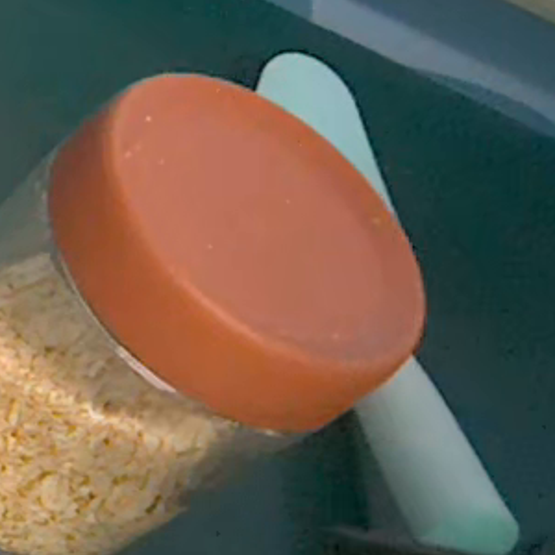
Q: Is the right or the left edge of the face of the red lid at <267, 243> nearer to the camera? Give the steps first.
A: Normal (right, down, forward): (0.65, -0.49, -0.58)
Result: left
